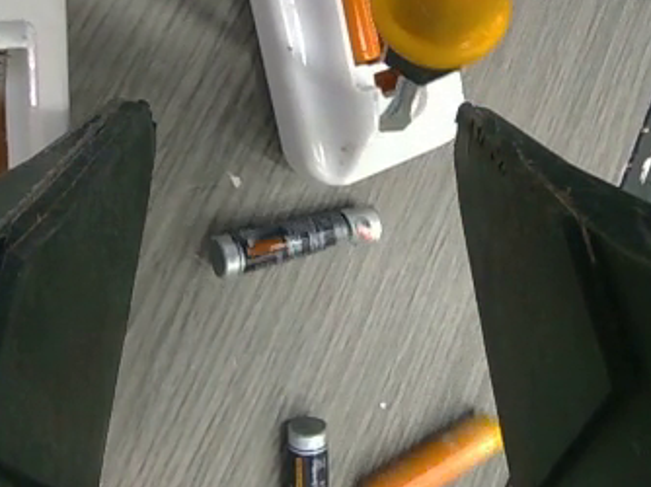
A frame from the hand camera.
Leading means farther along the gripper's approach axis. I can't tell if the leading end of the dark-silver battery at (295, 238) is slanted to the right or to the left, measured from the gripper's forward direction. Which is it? right
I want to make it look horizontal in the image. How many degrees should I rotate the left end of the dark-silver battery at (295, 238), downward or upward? turn it 15 degrees up
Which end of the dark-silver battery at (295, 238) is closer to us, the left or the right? left
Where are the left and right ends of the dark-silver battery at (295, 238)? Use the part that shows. (209, 261) and (379, 216)
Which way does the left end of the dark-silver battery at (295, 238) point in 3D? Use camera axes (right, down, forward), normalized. (-0.80, 0.22, -0.55)
